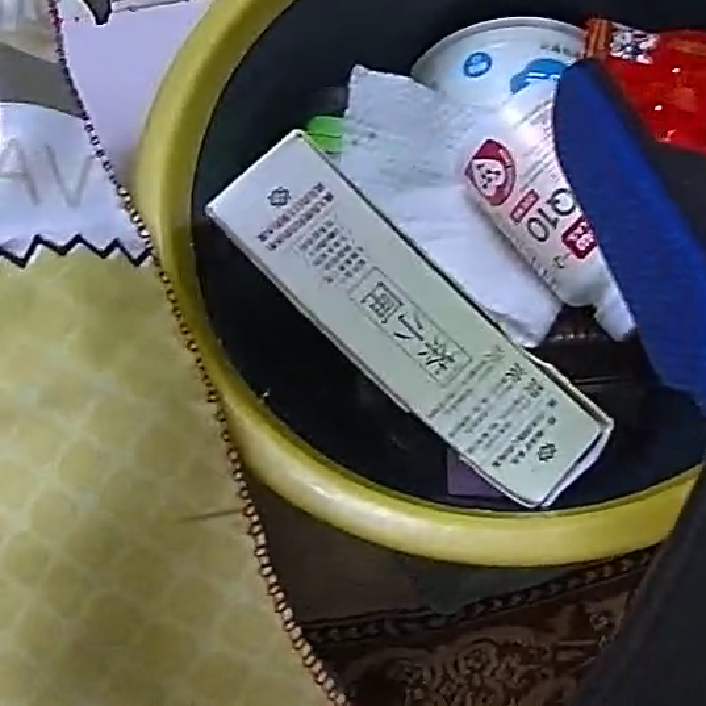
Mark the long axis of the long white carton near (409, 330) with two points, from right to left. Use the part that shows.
(575, 482) and (250, 165)

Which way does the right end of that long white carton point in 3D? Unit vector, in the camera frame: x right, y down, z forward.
[0.68, 0.72, 0.16]

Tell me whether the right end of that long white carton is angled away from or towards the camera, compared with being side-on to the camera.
away

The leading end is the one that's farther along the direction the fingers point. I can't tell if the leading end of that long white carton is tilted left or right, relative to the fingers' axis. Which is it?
left

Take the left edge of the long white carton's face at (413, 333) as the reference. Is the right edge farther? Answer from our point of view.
yes

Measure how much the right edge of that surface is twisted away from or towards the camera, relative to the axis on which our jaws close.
4° away

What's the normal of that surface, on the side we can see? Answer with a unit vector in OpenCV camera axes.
[0.17, 0.06, -0.98]

